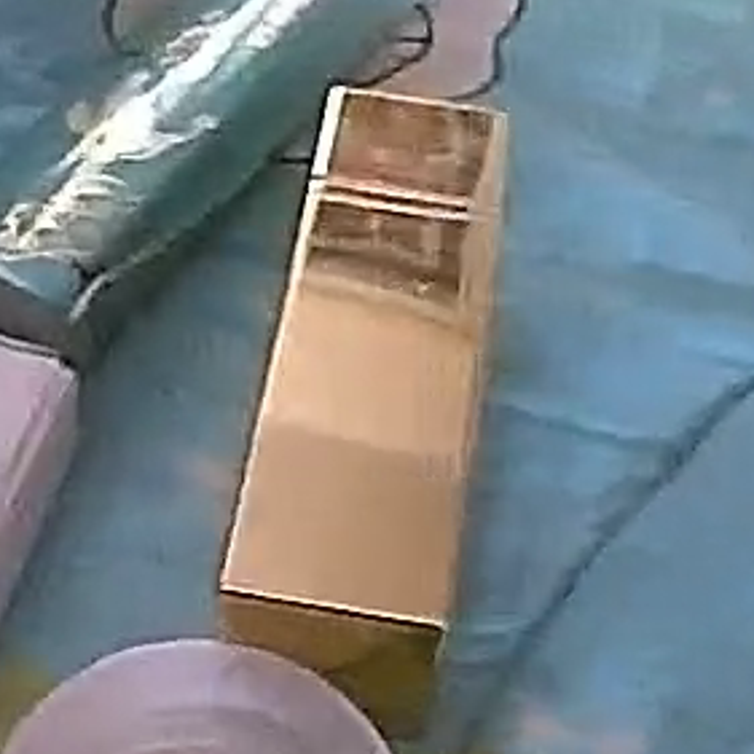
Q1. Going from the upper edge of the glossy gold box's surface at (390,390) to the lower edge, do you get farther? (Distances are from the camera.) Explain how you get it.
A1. Normal (right, down, forward): x=0.08, y=-0.63, z=-0.77
Result: no

